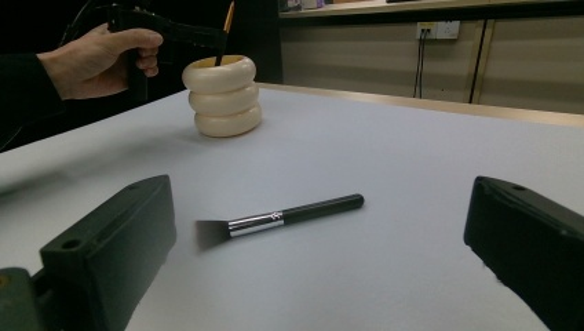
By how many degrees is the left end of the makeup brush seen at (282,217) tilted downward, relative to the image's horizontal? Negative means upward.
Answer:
12
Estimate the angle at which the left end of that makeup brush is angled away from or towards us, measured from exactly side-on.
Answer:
3 degrees towards us
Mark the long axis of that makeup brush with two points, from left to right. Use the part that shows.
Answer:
(197,235) and (363,200)
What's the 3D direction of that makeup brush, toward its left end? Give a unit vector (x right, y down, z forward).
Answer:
[-0.97, 0.19, -0.12]
